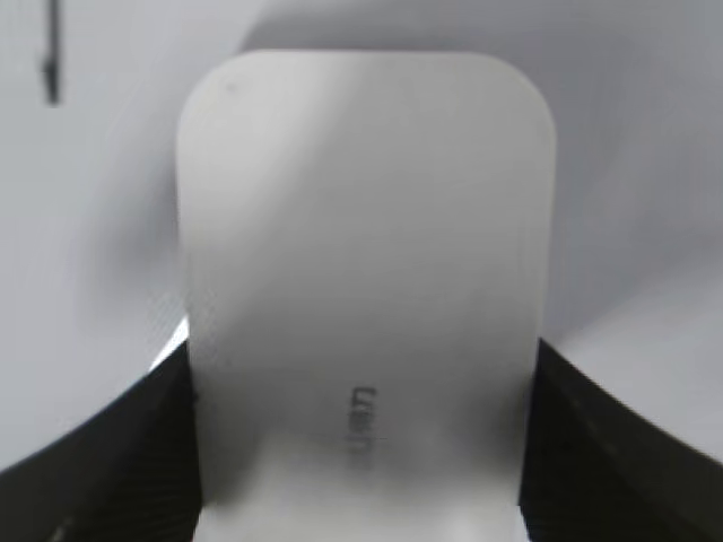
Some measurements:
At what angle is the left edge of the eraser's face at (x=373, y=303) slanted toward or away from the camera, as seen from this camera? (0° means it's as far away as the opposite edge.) toward the camera by 2 degrees
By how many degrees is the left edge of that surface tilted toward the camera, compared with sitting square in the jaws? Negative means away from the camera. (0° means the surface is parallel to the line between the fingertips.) -1
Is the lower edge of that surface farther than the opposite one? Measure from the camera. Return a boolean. true
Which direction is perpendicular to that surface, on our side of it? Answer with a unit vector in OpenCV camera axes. x=0.02, y=0.28, z=-0.96
